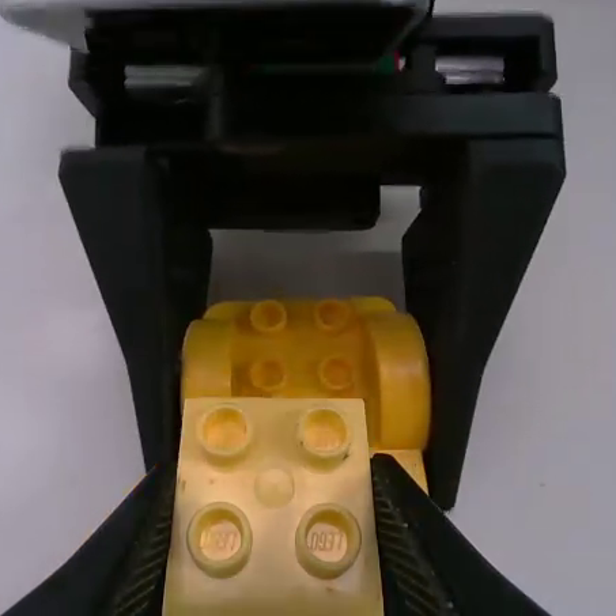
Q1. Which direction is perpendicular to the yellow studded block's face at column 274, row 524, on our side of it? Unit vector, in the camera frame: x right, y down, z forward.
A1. [0.03, -0.45, -0.89]

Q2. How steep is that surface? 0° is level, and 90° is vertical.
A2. 6°

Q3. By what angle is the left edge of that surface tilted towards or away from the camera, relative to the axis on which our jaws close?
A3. 1° away from the camera

